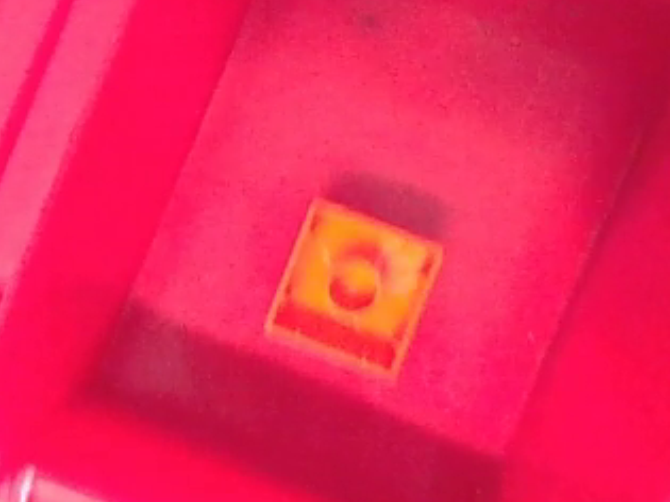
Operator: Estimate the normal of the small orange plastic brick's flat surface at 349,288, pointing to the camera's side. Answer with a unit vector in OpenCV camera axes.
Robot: [-0.09, 0.01, -1.00]
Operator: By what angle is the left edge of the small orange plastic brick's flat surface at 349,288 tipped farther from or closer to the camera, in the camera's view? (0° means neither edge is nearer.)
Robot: 4° farther from the camera
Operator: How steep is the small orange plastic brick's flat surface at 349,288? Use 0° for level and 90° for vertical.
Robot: 6°
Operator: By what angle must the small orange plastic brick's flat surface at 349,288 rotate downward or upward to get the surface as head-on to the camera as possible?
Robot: Turn it 3° upward
